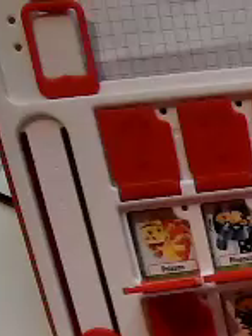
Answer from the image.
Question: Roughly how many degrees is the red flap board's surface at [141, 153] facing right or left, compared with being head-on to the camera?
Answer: 12° left

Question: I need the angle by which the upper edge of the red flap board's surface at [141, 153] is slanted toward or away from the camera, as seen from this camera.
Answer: 6° away

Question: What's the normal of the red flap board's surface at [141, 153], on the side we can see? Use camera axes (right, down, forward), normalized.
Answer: (-0.24, -0.08, -0.97)

